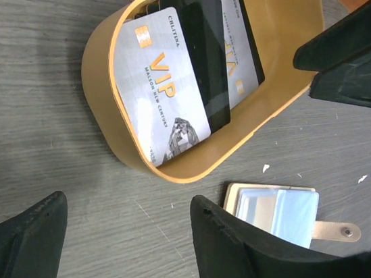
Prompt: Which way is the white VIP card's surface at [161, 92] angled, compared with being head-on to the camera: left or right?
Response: right

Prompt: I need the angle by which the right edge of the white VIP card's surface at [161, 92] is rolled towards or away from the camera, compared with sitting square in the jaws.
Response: away by 31 degrees

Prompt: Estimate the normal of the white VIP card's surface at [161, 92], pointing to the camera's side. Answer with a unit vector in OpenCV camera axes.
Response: (0.66, 0.08, -0.75)

